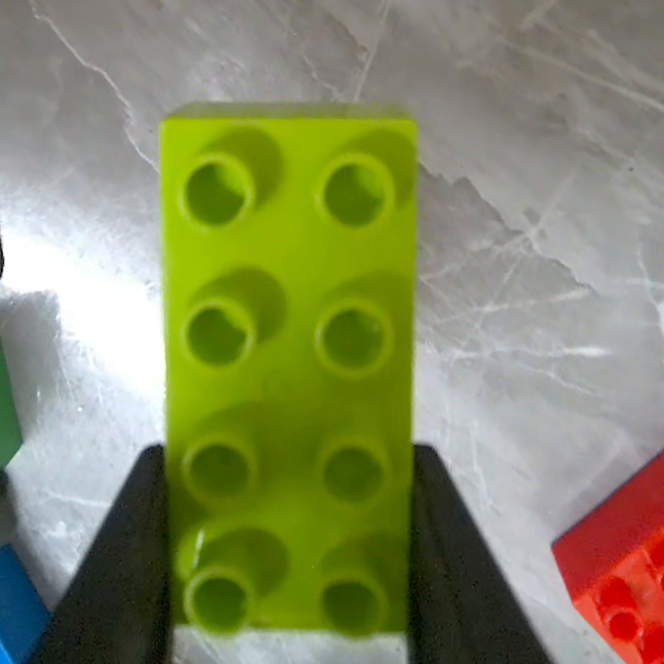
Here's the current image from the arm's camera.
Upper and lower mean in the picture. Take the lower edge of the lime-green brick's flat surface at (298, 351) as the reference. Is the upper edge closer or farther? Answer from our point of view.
Closer
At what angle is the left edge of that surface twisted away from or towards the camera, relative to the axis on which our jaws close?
Away from the camera by 2°
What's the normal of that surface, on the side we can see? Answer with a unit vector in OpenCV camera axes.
(0.03, 0.36, -0.93)
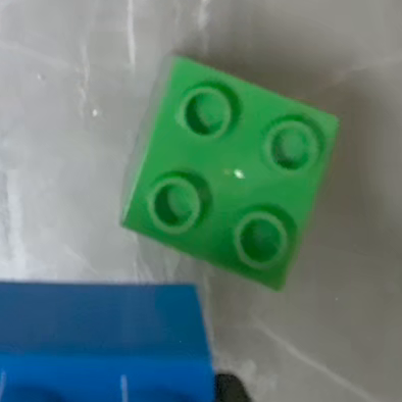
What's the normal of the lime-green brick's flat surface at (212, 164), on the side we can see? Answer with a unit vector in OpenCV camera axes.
(0.14, 0.17, -0.98)
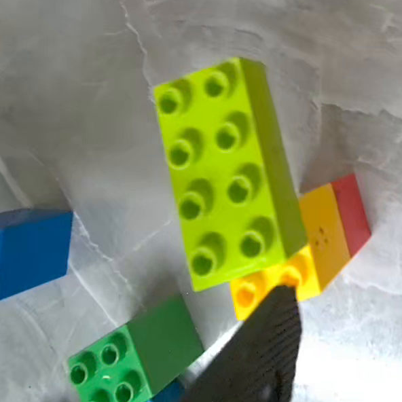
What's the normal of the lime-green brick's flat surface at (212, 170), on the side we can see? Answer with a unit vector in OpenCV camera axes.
(-0.52, 0.11, -0.85)
